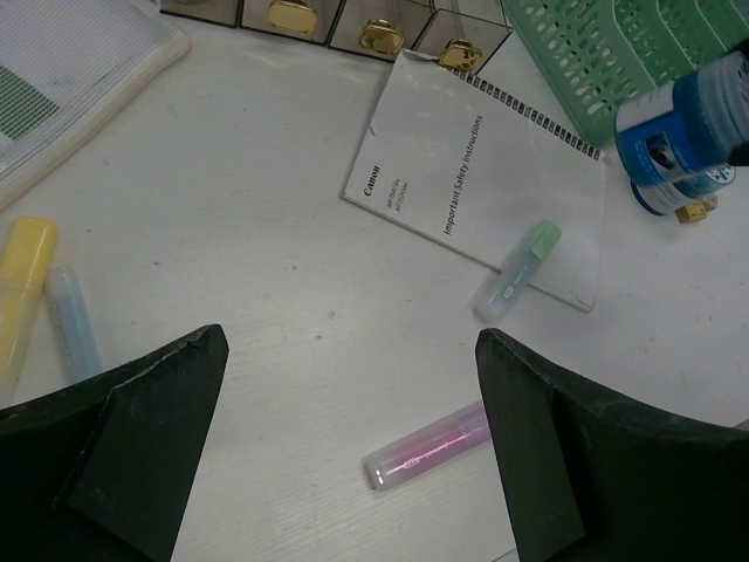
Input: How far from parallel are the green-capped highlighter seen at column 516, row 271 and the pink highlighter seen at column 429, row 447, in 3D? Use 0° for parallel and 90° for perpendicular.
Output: 27 degrees
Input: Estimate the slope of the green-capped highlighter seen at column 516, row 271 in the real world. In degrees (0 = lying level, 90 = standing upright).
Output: 7 degrees
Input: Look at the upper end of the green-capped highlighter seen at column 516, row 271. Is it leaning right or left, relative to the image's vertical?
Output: right
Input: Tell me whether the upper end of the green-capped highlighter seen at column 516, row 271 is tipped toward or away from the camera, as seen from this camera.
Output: away from the camera
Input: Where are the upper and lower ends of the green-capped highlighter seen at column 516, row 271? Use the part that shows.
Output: column 553, row 223 and column 481, row 318
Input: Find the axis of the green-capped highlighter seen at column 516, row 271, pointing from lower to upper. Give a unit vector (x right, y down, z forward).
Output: x=0.63, y=-0.69, z=0.36
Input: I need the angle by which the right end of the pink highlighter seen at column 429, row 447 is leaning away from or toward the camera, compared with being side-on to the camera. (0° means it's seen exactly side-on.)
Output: away from the camera by 22 degrees
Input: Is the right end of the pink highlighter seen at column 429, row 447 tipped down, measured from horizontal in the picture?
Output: nope
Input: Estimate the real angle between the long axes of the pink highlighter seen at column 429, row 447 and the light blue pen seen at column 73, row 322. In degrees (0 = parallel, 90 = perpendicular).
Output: 89 degrees
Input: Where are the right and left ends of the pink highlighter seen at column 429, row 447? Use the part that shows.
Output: column 489, row 416 and column 368, row 477
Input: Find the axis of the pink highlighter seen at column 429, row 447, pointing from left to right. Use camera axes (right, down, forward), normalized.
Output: x=0.87, y=-0.29, z=0.39
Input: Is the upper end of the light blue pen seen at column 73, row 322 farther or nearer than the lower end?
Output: farther
